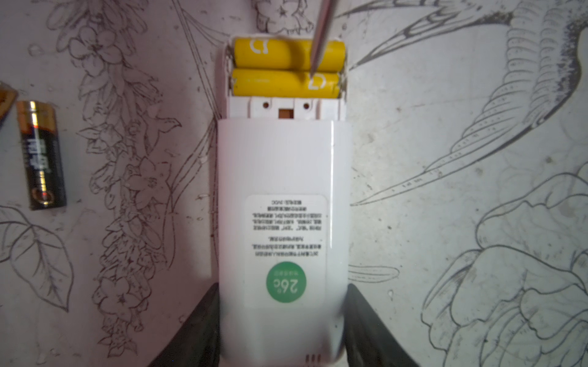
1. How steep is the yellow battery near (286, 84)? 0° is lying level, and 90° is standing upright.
1 degree
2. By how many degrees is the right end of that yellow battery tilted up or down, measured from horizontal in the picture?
Down by 4 degrees
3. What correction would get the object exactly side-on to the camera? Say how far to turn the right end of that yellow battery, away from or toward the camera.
Turn it toward the camera by 2 degrees
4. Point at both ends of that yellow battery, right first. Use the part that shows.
(339, 88) and (232, 80)
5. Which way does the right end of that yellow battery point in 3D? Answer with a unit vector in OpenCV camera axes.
[0.99, 0.05, 0.09]
